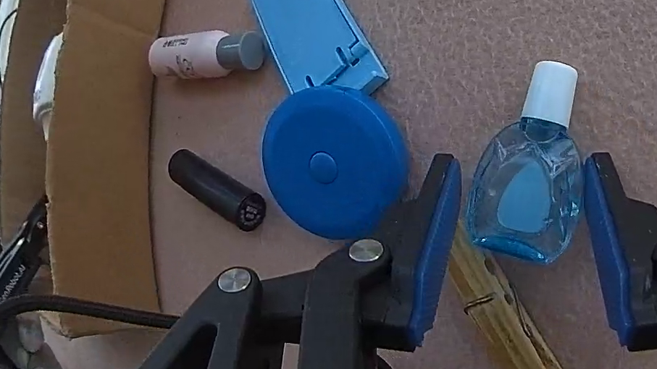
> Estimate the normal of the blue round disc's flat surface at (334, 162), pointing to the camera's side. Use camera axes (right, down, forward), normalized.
[-0.43, 0.26, -0.87]
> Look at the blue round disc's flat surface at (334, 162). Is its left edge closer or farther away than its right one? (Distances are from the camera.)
Farther away
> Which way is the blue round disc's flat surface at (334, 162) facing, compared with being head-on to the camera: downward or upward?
Down
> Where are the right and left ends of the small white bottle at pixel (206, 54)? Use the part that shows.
(265, 50) and (148, 59)
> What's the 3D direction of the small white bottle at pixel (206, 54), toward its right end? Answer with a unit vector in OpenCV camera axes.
[0.86, 0.04, -0.50]
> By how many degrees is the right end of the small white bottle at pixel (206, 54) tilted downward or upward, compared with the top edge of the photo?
4 degrees up
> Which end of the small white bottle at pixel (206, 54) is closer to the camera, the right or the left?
Right
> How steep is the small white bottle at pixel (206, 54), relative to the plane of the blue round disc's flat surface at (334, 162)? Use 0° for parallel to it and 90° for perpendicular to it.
5 degrees
